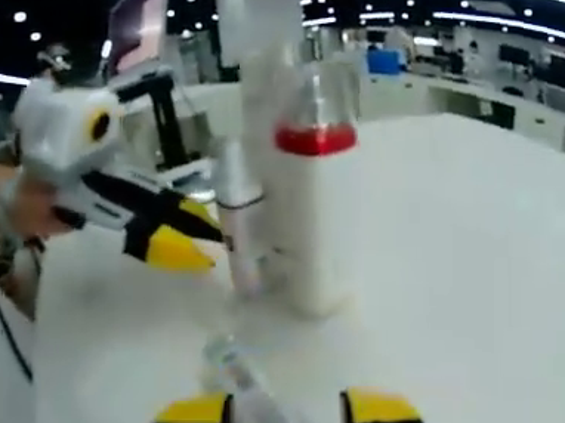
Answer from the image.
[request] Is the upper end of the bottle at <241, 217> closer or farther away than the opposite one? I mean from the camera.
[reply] Closer.
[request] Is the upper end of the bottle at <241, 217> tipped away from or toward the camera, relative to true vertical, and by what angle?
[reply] Away by 2 degrees.
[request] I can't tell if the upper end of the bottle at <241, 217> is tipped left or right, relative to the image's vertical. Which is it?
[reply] Left.
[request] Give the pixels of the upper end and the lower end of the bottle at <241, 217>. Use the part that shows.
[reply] <230, 138> and <253, 297>
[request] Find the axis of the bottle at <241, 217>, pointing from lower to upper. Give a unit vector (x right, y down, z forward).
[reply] [-0.06, -0.89, -0.45]
